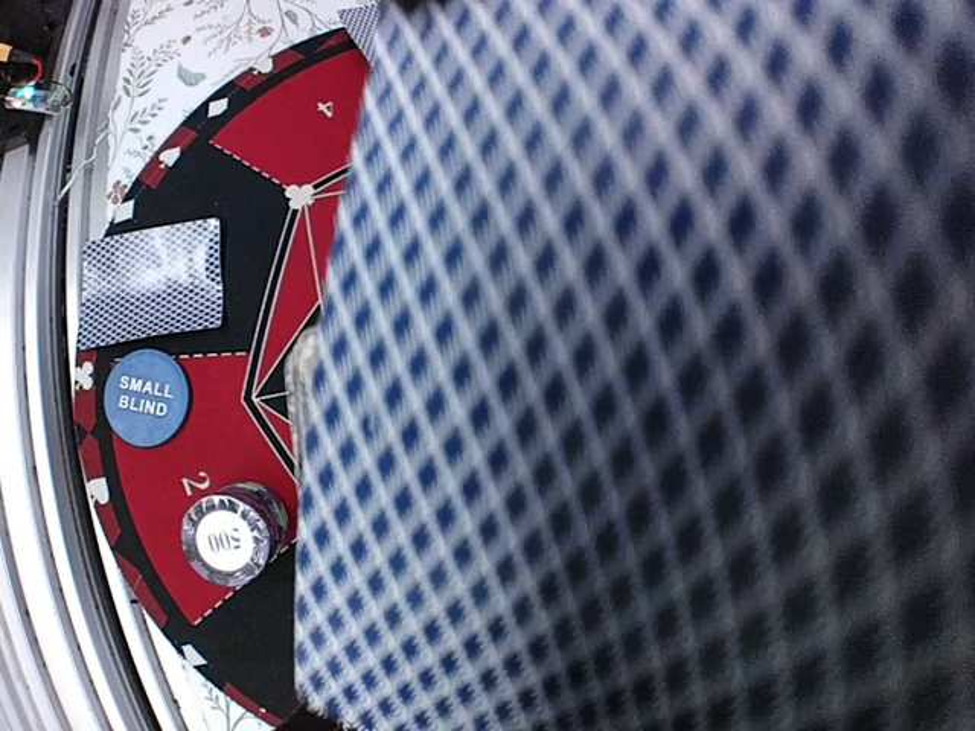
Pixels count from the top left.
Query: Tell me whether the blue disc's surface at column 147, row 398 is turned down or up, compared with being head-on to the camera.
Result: Up.
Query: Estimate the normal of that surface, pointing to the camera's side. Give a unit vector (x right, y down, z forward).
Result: [0.26, -0.19, -0.95]
